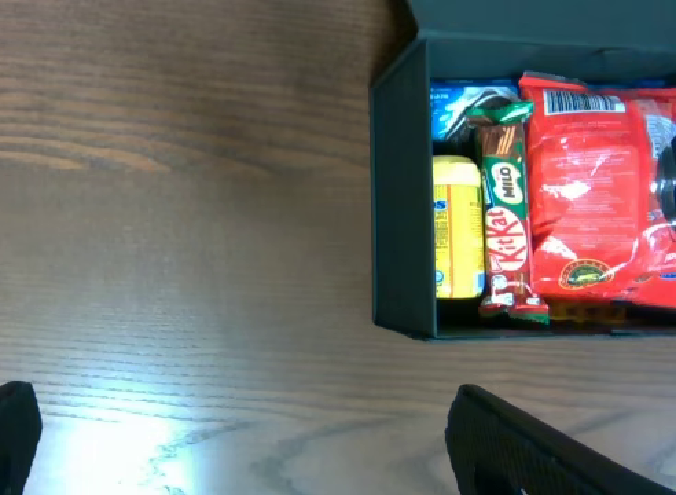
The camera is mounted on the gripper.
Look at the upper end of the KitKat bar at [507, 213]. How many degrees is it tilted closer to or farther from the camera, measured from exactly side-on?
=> farther by 7°
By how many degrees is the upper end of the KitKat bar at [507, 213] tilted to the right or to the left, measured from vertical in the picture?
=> left by 4°
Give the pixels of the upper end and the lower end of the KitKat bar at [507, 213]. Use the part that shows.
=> [499, 104] and [513, 321]
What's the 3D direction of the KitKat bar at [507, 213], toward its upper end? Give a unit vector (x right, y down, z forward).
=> (-0.04, -1.00, 0.07)
